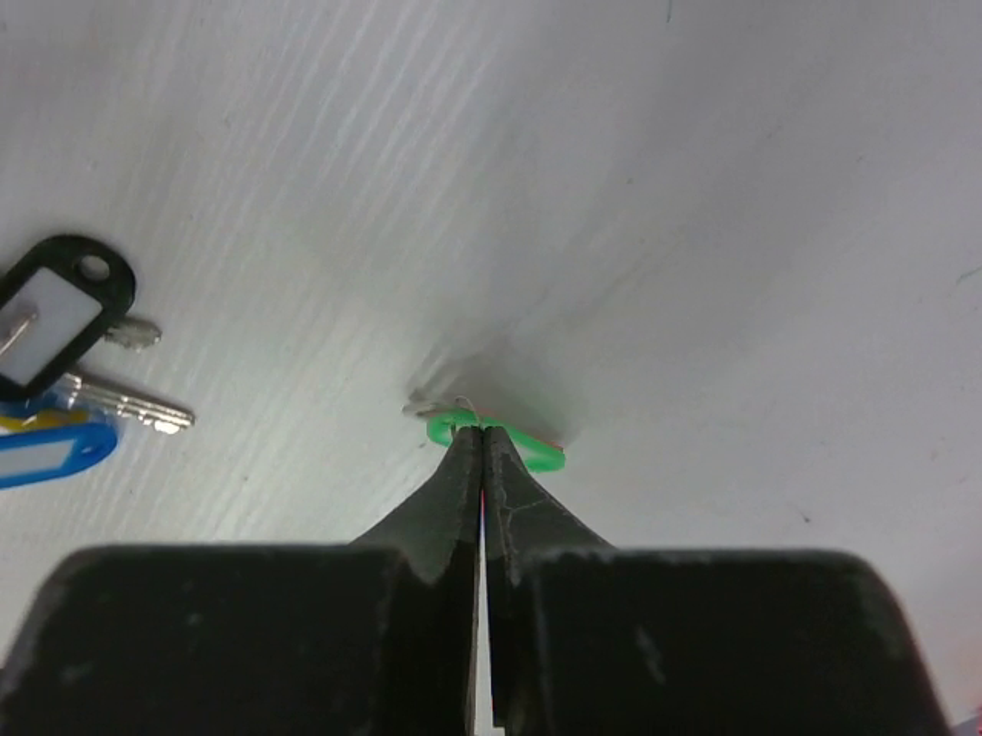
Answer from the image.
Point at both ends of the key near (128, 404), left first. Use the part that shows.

(58, 381) and (192, 425)

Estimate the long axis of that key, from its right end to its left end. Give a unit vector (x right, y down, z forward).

x=-0.74, y=-0.39, z=-0.56

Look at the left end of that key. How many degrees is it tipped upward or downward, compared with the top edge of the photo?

18 deg upward.

